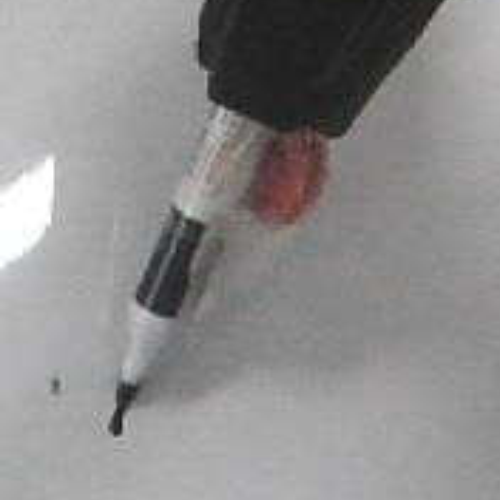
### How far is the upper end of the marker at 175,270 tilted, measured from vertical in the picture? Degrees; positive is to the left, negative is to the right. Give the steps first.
Ends: upper 242,116; lower 104,433
Result: -24

